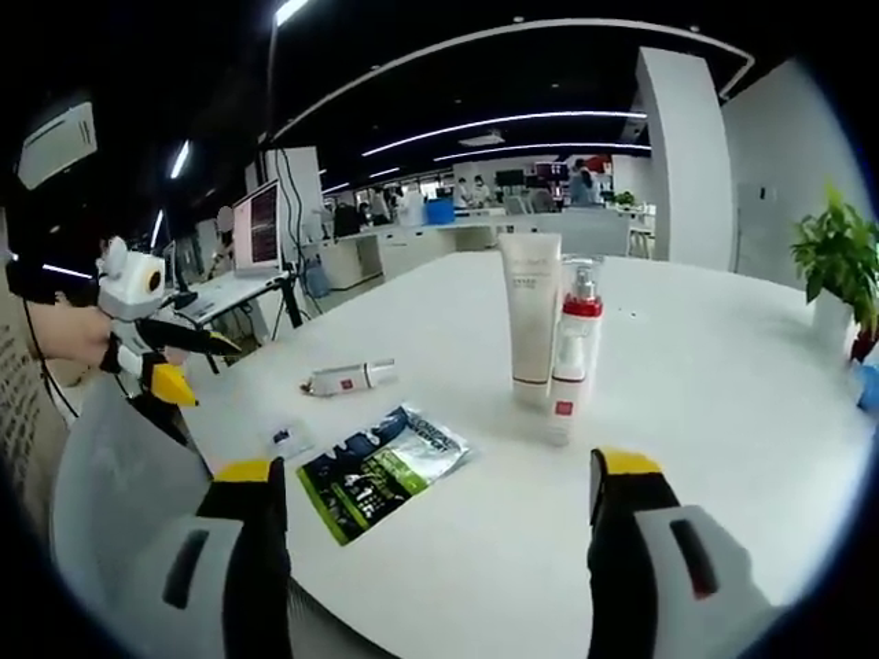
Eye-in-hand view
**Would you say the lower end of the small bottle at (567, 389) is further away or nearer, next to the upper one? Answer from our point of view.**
further away

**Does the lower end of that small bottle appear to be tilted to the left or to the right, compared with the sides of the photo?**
left

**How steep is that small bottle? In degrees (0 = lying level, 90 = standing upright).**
85°

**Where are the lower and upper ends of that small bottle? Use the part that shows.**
(556, 445) and (575, 333)

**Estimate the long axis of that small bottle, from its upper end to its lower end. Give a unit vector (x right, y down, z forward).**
[0.07, 0.94, 0.35]

